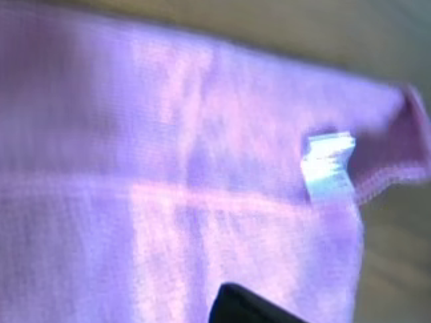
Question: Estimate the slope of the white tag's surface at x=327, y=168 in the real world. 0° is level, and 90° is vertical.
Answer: 2°.

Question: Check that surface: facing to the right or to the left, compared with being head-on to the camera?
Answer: Right.

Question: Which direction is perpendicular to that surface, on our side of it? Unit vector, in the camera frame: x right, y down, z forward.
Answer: x=0.76, y=0.06, z=-0.64

